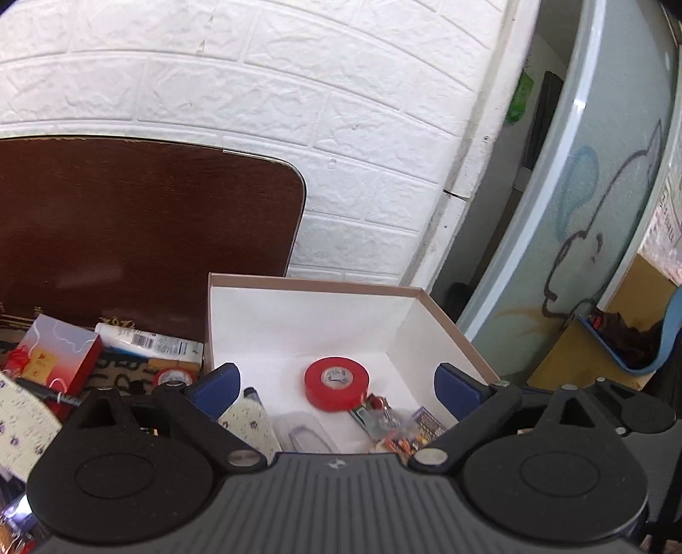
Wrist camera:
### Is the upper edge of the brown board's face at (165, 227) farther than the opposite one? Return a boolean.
false

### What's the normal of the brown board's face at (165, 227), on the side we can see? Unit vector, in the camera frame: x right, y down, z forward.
(0.31, 0.51, -0.80)

